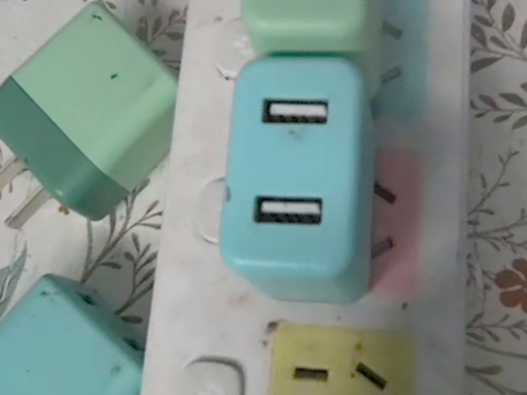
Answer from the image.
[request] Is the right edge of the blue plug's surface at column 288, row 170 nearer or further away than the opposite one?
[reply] Nearer.
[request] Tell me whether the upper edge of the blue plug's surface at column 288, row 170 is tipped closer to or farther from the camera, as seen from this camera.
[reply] Farther from the camera.
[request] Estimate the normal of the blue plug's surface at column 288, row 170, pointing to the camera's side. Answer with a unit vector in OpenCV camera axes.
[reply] [-0.19, -0.23, -0.95]
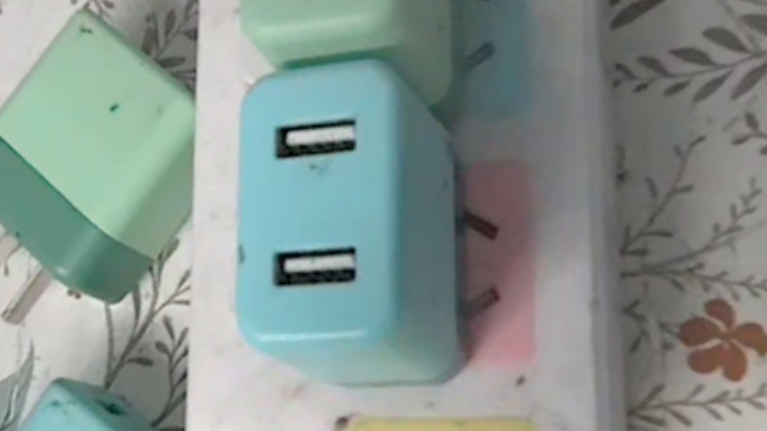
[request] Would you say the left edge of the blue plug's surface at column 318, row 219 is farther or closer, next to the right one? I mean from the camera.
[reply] Farther.
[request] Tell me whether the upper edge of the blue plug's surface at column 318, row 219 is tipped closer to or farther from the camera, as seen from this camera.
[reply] Farther from the camera.
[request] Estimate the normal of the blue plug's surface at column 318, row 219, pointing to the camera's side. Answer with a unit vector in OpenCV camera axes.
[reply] [-0.27, -0.22, -0.94]
